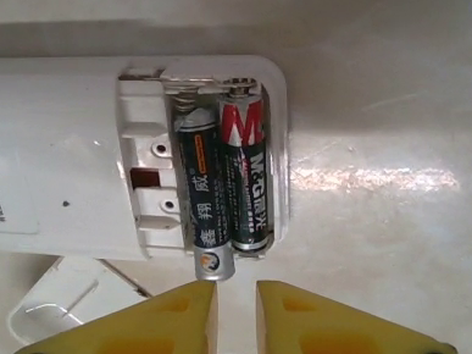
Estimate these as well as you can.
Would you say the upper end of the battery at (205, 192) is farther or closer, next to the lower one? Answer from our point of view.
Closer.
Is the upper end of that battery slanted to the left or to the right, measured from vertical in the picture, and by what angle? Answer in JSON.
{"direction": "left", "degrees": 8}
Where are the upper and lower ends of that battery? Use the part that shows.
(192, 107) and (218, 280)
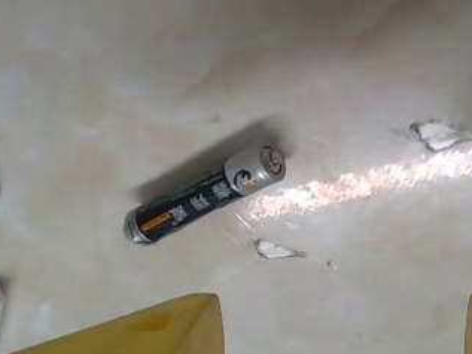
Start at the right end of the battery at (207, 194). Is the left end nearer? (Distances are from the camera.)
No.
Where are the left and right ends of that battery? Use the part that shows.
(126, 236) and (283, 154)
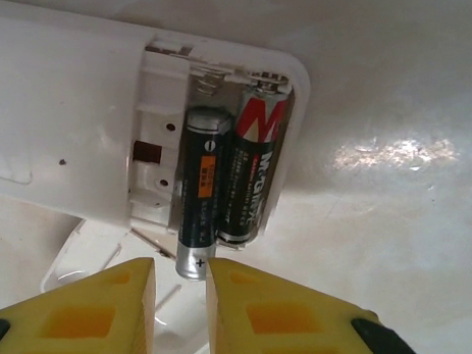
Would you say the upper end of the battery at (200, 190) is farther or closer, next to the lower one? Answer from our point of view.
Closer.
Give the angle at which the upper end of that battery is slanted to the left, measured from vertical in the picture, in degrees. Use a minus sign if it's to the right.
-4
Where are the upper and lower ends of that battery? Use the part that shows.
(206, 106) and (194, 280)
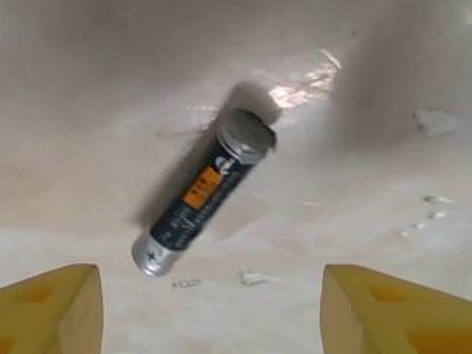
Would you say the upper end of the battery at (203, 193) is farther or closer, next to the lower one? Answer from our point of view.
Closer.
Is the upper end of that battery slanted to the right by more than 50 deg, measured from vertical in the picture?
No.
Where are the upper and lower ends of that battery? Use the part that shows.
(262, 120) and (141, 270)
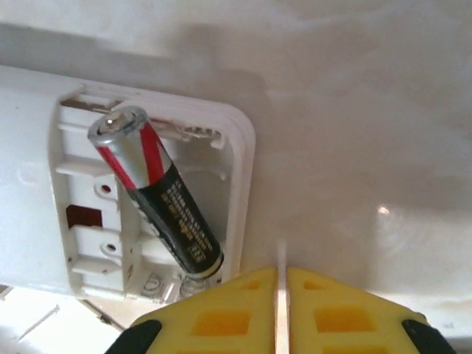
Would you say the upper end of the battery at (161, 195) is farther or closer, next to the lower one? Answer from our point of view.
Closer.
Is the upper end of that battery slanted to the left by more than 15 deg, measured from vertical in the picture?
Yes.
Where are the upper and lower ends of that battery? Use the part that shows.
(108, 113) and (212, 274)
